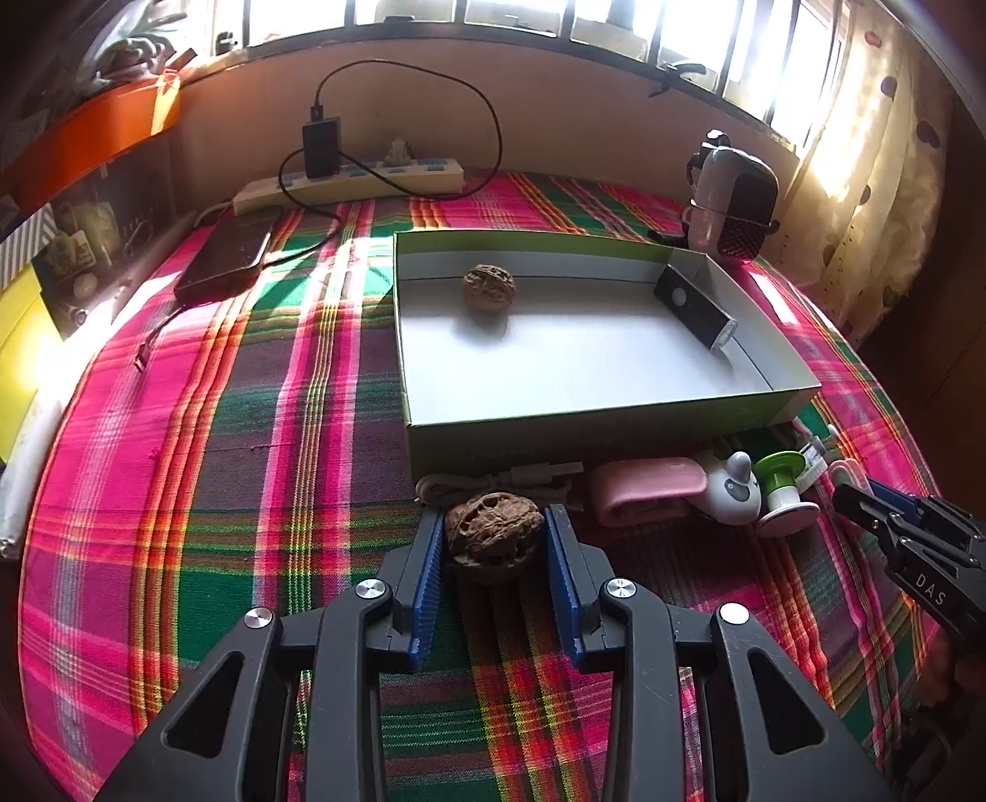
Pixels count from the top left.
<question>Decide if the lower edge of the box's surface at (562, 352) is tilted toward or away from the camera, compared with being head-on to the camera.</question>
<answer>toward</answer>
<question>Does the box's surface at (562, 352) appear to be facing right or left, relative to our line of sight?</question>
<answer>right</answer>
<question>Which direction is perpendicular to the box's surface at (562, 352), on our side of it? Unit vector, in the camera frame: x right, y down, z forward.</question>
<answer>(0.12, -0.64, -0.76)</answer>
